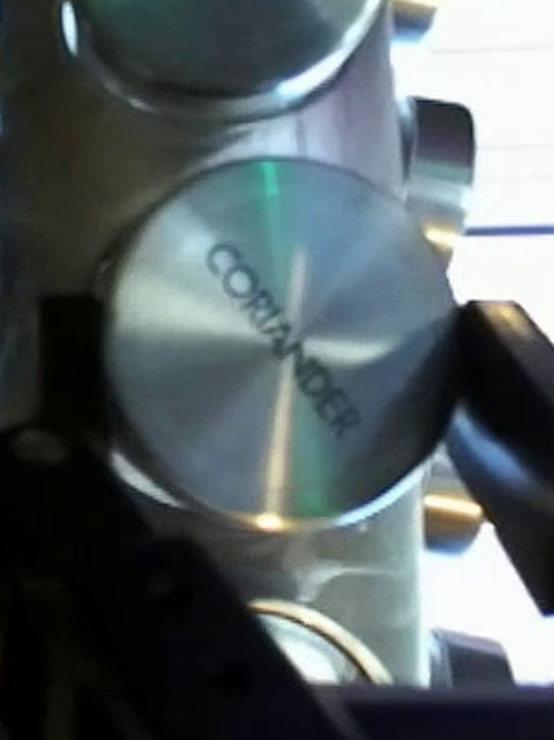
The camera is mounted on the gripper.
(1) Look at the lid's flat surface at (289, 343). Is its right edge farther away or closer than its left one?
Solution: farther away
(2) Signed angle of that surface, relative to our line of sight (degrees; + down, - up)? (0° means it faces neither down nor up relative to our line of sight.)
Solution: -10
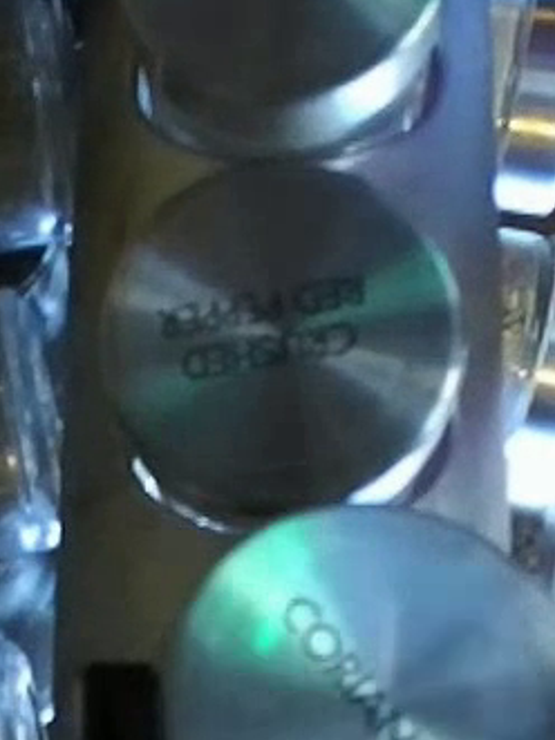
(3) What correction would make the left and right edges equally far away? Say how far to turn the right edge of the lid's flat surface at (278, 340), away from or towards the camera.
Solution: 0°
